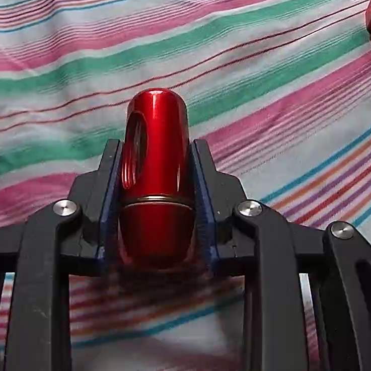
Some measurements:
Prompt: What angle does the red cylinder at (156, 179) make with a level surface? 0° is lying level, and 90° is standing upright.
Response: 6 degrees

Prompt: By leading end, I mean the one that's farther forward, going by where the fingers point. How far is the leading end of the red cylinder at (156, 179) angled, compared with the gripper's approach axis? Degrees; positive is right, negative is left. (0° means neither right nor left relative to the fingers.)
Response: -2

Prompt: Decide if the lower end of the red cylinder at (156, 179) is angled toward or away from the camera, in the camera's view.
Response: toward

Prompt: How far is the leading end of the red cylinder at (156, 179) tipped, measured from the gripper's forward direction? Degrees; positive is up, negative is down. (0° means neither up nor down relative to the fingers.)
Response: 29

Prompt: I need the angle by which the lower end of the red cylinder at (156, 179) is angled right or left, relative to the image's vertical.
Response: right by 2 degrees

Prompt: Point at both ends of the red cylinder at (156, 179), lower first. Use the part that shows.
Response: (159, 268) and (153, 88)

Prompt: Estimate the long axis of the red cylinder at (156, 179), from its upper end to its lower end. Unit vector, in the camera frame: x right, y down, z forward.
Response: (0.09, 0.91, -0.40)

